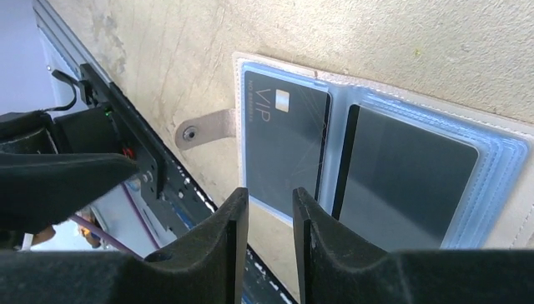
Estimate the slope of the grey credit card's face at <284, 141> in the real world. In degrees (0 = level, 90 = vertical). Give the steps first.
Normal (right, down, forward): x=-0.69, y=0.36, z=-0.63
Up: x=-0.72, y=0.33, z=-0.61
Result: 3°
